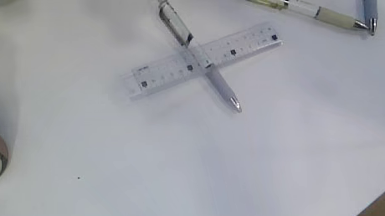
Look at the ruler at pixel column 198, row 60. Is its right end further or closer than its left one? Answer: Further.
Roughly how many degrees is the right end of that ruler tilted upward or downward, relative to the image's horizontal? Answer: 20° upward.
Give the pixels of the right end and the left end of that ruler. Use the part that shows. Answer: column 279, row 30 and column 125, row 86
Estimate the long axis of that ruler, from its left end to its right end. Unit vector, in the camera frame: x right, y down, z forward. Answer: x=0.91, y=-0.32, z=0.28
